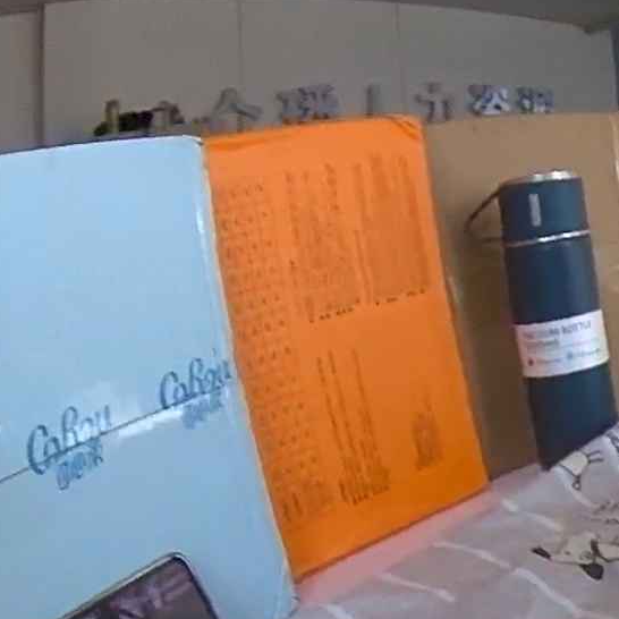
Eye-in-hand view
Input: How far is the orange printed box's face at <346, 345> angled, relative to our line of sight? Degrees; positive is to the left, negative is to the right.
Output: -27
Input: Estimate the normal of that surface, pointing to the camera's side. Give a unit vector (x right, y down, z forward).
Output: [0.41, -0.10, -0.90]
